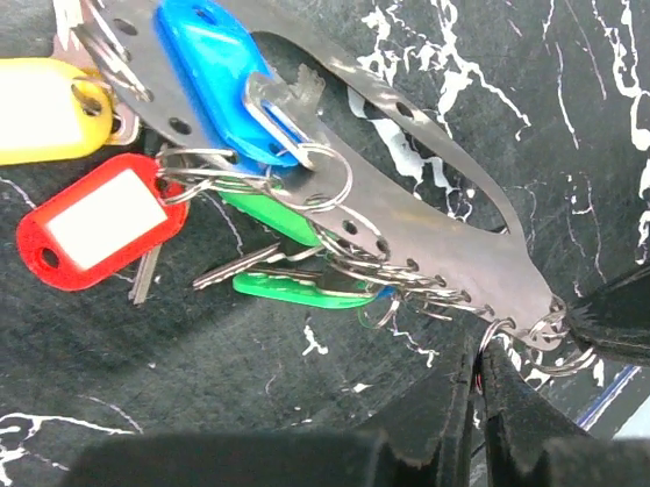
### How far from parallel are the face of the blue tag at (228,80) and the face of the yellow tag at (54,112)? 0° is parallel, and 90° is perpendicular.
37°.

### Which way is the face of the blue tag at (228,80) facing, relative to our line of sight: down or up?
Up.

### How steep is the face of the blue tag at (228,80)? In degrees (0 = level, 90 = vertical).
36°.

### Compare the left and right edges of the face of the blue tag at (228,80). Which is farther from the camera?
Right.

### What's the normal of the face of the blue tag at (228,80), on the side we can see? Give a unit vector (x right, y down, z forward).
[0.36, -0.32, -0.87]

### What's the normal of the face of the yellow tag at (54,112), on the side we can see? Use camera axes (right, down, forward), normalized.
[0.26, 0.30, -0.92]

